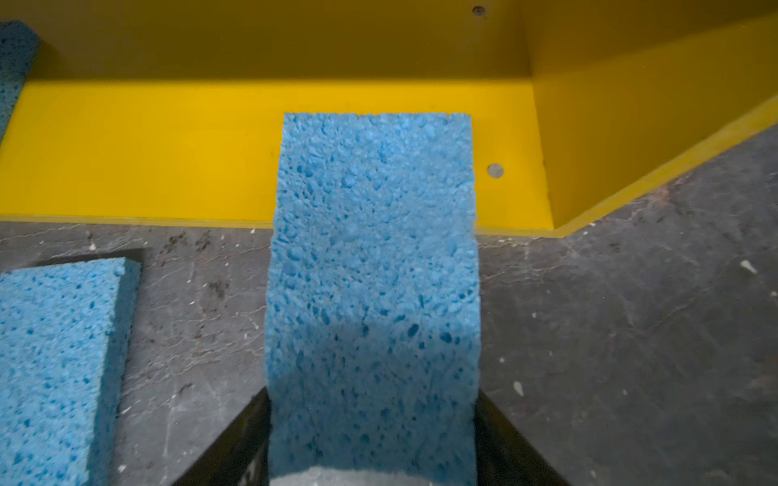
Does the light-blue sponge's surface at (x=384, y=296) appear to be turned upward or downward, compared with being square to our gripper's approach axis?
Up.
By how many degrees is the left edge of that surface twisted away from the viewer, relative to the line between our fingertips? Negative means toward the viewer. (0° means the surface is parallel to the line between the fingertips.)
3
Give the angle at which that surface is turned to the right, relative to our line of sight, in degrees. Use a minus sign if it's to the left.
0
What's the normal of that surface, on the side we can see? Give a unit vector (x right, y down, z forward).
x=0.01, y=-0.27, z=-0.96
